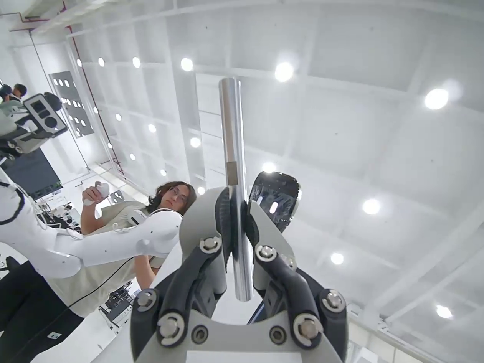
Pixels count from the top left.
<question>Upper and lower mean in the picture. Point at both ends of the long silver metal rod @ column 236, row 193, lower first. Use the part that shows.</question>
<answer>column 245, row 301 and column 227, row 78</answer>
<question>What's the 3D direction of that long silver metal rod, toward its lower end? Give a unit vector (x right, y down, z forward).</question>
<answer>[0.08, 1.00, 0.02]</answer>
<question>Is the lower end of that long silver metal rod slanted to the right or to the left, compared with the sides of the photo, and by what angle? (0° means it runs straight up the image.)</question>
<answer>right by 5 degrees</answer>
